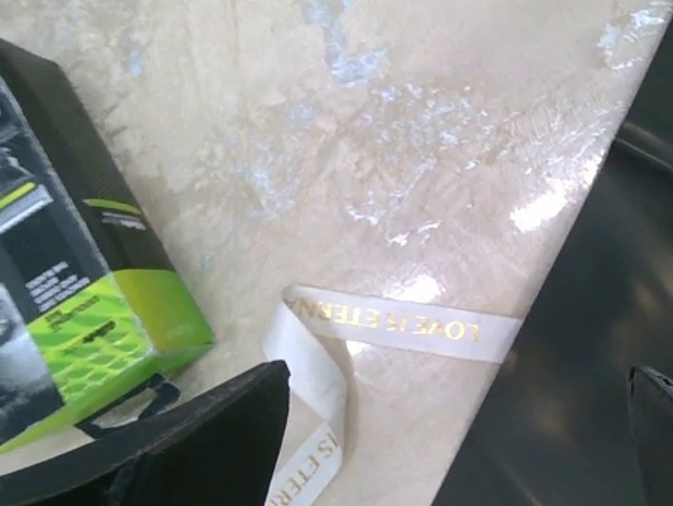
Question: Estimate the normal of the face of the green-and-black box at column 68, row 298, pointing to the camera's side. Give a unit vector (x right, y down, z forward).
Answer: x=-0.31, y=-0.05, z=-0.95

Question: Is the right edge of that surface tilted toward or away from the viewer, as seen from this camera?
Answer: Toward the viewer

